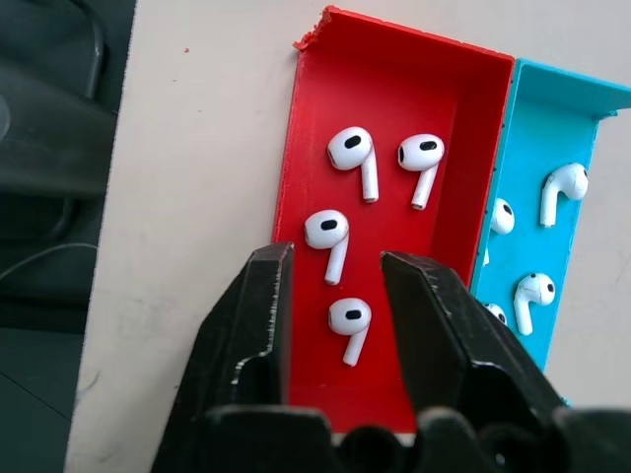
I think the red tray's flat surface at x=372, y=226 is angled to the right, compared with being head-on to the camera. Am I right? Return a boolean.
True
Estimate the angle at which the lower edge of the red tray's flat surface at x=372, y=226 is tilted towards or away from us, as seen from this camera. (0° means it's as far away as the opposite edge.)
6° away from us
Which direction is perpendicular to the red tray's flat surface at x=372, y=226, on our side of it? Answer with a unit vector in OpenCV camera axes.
(0.18, 0.13, -0.98)
